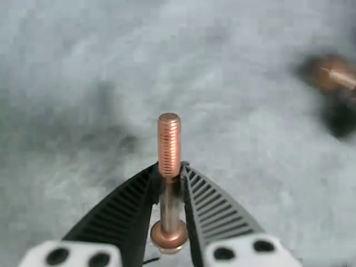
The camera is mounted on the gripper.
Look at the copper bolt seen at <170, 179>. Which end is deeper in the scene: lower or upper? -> Lower
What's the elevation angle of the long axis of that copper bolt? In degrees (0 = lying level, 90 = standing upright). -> 10°
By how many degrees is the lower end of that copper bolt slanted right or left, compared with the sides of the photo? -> Right by 1°
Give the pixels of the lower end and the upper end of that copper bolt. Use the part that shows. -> <171, 253> and <168, 113>
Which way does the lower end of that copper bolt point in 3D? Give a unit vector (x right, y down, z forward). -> x=0.01, y=0.95, z=0.32
